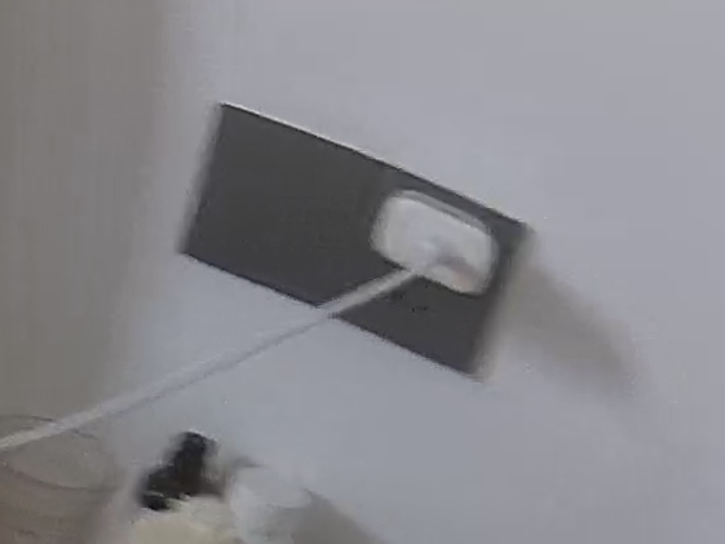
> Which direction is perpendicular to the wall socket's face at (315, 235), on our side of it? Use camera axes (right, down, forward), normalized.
[-0.06, 0.11, -0.99]
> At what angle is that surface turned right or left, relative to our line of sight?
6 degrees left
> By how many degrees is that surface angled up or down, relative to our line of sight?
4 degrees down
